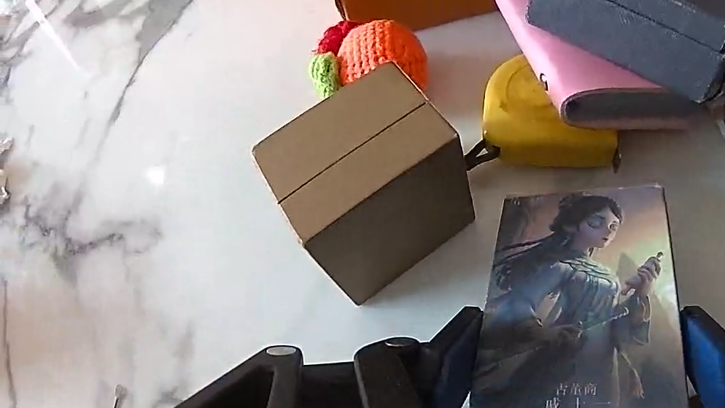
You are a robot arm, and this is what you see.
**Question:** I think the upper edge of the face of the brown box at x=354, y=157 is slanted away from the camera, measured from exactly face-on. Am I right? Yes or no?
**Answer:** yes

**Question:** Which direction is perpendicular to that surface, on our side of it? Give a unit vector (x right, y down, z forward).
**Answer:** [-0.25, -0.44, -0.86]

